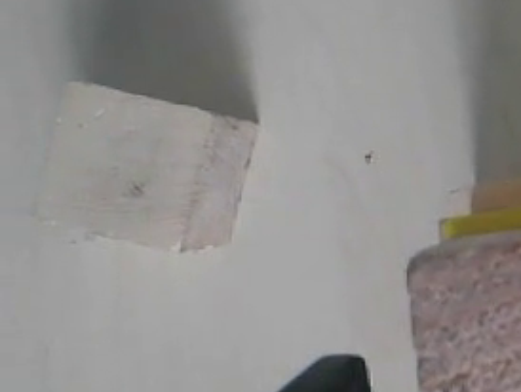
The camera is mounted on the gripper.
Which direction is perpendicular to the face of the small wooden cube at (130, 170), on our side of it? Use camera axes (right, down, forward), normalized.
[-0.29, -0.01, -0.96]
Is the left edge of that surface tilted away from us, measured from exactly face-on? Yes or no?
yes
